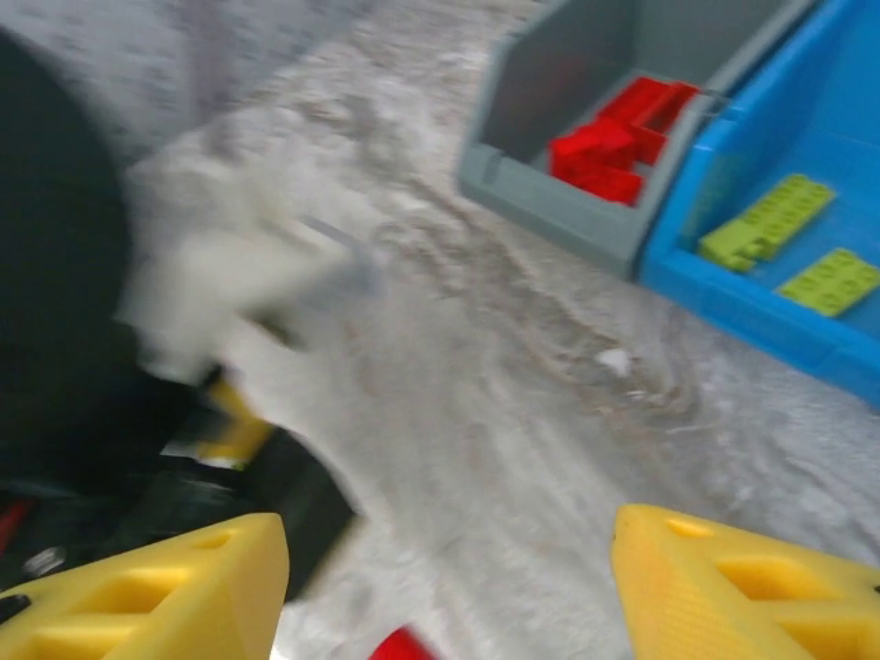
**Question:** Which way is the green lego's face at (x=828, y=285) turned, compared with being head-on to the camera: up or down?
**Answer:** up

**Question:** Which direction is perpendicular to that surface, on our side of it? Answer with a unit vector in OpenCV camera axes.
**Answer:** [-0.19, -0.54, -0.82]

